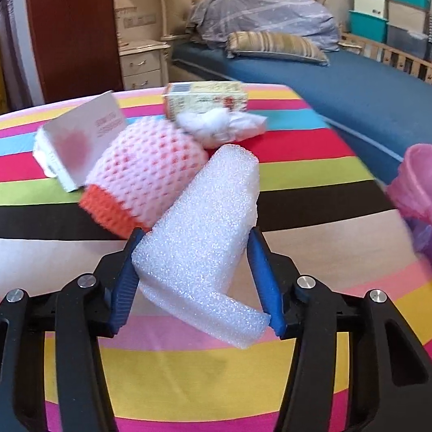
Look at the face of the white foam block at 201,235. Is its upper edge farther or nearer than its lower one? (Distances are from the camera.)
farther
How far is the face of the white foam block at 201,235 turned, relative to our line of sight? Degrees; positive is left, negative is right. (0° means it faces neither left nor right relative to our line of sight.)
2
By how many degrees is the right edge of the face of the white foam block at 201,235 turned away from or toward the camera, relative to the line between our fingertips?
toward by 3°
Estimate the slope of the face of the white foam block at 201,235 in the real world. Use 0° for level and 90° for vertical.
7°
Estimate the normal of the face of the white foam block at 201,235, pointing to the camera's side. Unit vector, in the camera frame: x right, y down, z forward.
(0.01, -0.58, -0.81)
